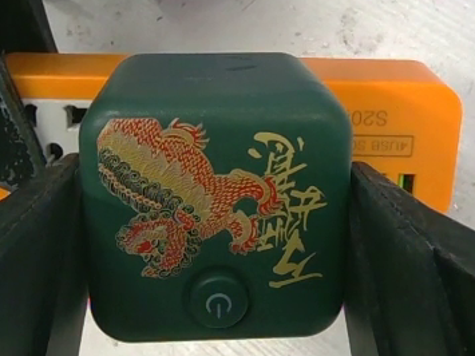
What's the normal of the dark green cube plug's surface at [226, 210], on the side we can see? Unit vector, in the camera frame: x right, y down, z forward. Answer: [0.07, 0.31, -0.95]
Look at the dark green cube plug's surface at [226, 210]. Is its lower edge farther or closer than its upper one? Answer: farther
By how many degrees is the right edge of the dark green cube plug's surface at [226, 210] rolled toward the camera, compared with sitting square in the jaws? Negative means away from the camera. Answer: -3
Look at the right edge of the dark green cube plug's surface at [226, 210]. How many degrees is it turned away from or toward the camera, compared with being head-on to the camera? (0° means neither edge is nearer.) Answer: away from the camera by 3 degrees
